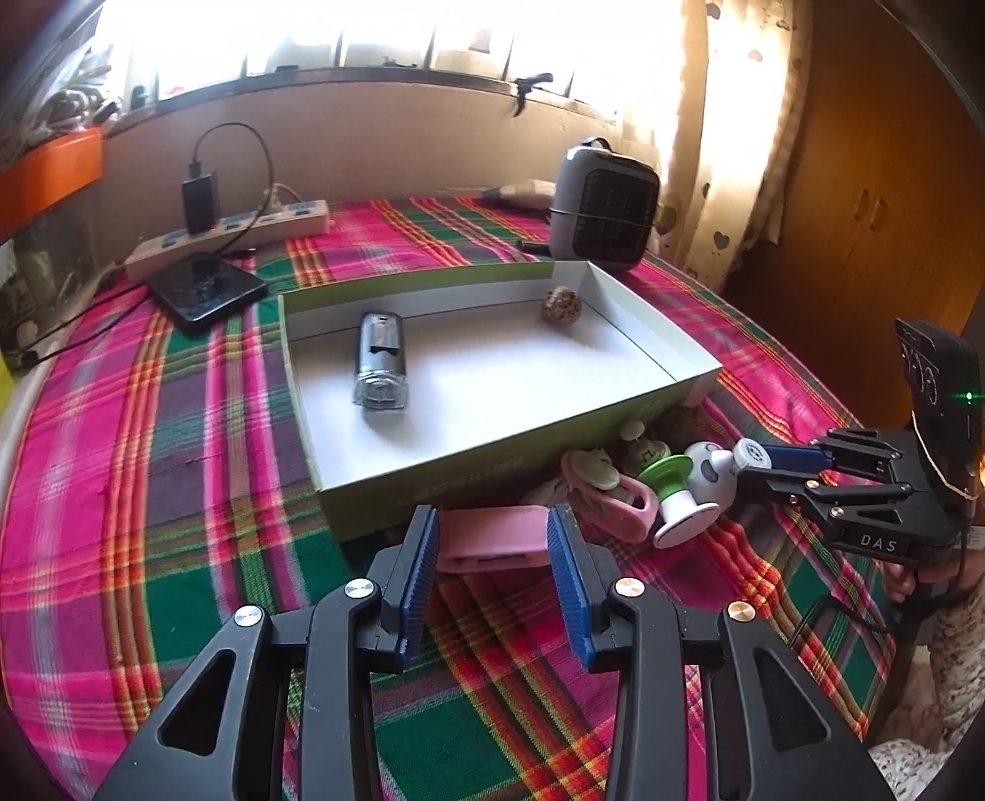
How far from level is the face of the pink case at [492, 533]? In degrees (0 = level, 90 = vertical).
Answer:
7 deg
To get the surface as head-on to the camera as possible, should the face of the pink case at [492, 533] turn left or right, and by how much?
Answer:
turn it 4 deg left
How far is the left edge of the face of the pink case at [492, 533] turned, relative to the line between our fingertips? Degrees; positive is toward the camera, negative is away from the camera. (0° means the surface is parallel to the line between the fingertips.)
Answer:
3
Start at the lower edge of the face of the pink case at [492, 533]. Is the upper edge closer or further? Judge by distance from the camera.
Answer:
further
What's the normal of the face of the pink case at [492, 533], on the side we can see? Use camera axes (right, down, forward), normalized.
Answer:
(0.07, -0.69, -0.72)
